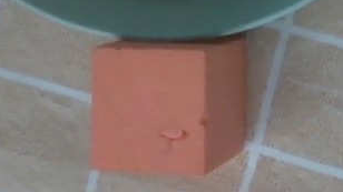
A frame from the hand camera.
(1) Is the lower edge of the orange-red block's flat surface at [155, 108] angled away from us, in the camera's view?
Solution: Yes
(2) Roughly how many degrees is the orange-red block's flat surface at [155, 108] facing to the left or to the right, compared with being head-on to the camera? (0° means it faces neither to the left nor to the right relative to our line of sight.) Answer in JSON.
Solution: {"direction": "left", "degrees": 23}
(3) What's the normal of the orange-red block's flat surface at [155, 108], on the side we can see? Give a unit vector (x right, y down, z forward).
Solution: (-0.36, 0.17, -0.92)
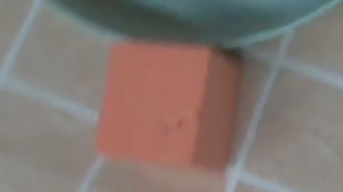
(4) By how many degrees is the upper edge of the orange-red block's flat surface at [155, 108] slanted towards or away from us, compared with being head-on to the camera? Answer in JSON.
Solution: {"direction": "away", "degrees": 5}
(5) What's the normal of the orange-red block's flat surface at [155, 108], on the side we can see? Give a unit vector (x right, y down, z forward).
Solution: (-0.33, -0.10, -0.94)
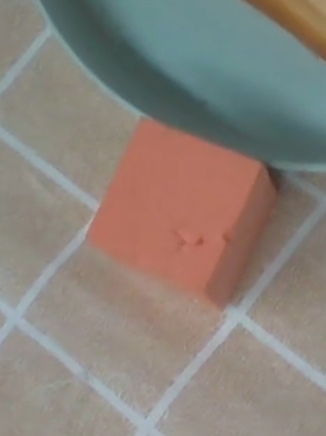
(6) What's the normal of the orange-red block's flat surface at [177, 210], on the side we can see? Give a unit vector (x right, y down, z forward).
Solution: (-0.18, -0.17, -0.97)
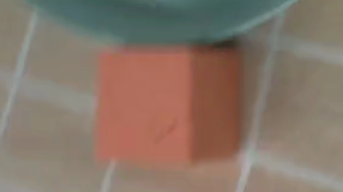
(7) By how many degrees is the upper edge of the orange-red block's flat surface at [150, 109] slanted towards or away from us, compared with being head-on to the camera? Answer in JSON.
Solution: {"direction": "towards", "degrees": 1}
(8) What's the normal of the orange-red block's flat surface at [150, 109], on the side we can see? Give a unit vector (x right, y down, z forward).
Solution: (-0.46, 0.01, -0.89)
